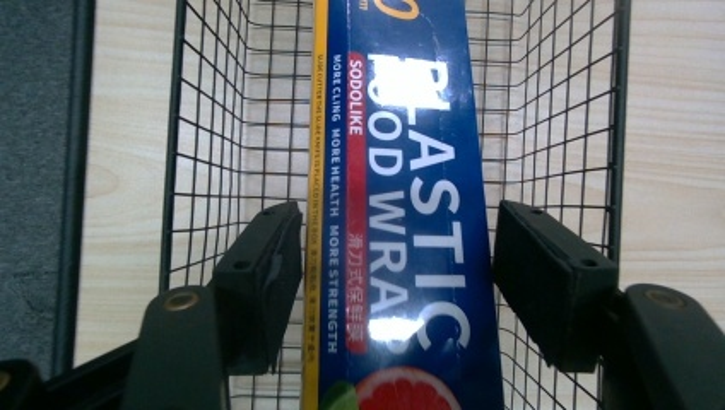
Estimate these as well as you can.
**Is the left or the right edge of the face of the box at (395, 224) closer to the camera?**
Left.

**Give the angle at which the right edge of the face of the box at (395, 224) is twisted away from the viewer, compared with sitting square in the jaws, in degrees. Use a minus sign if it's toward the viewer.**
6

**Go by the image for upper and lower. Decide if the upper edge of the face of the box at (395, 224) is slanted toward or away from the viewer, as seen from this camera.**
Away.

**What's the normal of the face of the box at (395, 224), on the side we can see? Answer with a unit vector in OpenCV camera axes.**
[0.10, -0.30, -0.95]

